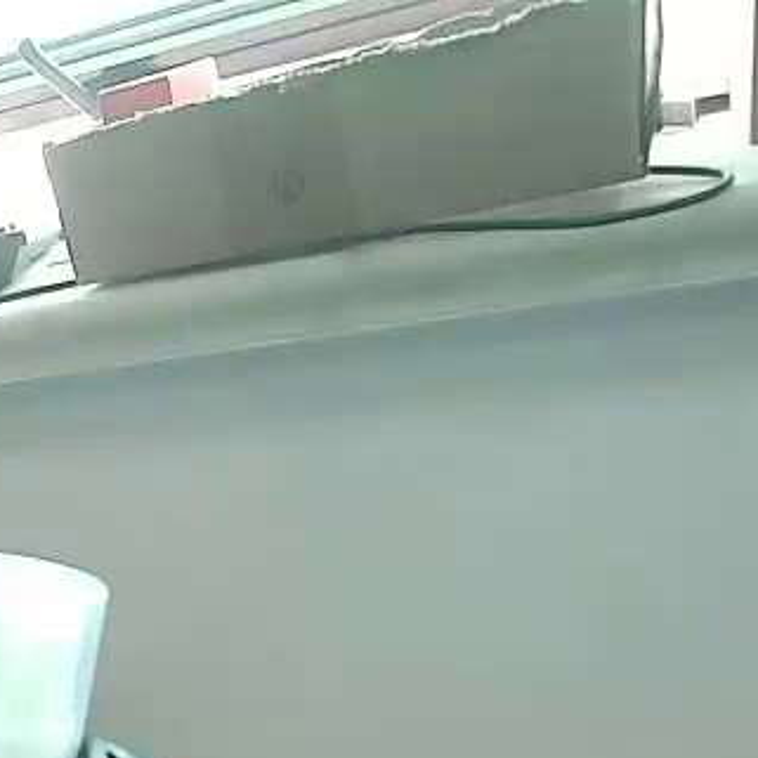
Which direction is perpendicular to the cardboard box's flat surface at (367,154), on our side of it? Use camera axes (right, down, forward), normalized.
[-0.14, 0.36, -0.92]
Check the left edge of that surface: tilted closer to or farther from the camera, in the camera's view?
farther
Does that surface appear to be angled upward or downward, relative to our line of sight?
down
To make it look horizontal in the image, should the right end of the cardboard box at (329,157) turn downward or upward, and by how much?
turn it 14 degrees down
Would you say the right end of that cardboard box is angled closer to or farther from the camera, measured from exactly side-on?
closer
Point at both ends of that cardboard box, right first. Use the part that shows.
(648,78) and (59,226)
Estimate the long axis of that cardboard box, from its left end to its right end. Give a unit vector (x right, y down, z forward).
[0.97, -0.12, -0.20]
